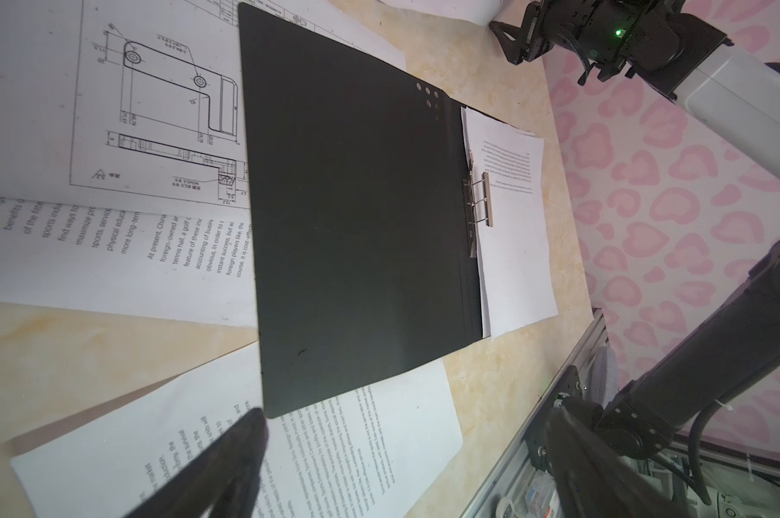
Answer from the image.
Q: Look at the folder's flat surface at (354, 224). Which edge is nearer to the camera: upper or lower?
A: lower
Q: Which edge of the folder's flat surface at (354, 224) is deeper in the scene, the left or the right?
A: right
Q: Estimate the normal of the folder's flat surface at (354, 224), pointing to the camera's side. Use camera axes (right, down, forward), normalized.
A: x=0.58, y=-0.09, z=-0.81
